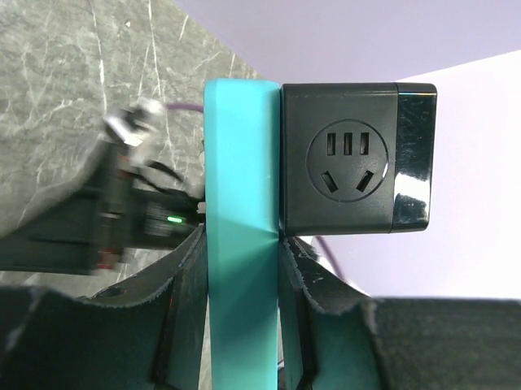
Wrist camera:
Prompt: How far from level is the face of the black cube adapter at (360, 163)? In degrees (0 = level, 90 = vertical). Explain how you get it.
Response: Normal (right, down, forward): x=0.02, y=0.15, z=-0.99
Up: x=0.87, y=-0.09, z=-0.49
Result: 61 degrees

